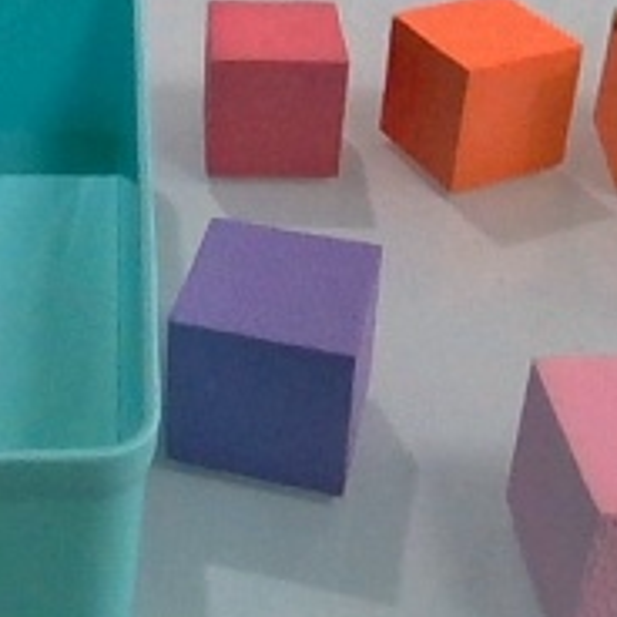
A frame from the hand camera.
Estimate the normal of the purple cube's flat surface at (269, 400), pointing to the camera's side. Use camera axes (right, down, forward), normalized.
x=-0.16, y=0.63, z=-0.76

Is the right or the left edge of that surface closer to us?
right

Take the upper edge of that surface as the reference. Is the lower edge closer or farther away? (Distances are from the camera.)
farther away

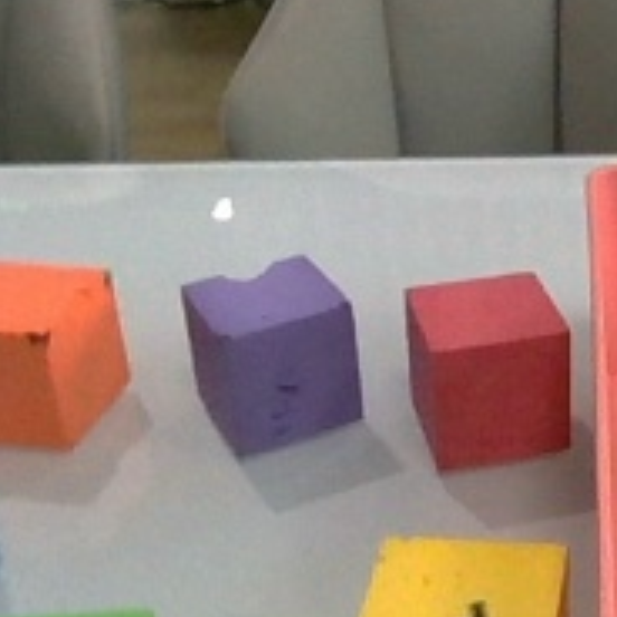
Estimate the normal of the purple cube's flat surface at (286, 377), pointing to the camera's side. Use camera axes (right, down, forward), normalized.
x=0.35, y=0.45, z=-0.82

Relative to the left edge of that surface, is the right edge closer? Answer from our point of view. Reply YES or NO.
NO

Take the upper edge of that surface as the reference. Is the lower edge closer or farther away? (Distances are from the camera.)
farther away

